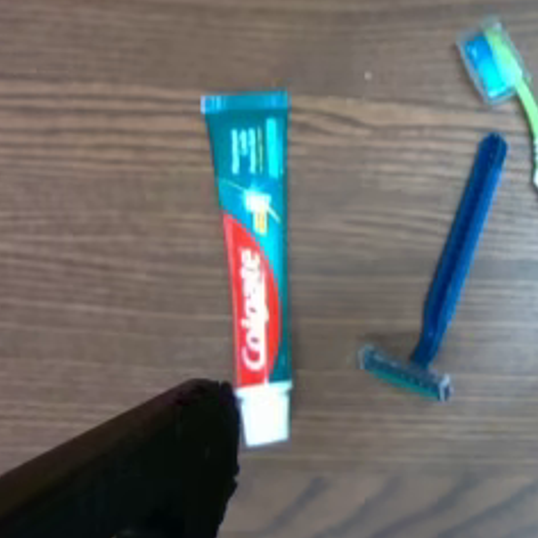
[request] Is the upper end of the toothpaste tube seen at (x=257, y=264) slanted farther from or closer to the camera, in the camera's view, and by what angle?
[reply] 11° farther.
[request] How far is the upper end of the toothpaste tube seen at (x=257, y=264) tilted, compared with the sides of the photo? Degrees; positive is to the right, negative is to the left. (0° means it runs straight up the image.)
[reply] -4
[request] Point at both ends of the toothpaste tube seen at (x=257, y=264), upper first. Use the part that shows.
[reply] (x=244, y=93) and (x=271, y=443)
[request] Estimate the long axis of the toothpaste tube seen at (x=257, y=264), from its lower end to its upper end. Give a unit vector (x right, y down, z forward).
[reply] [-0.10, -0.98, 0.18]
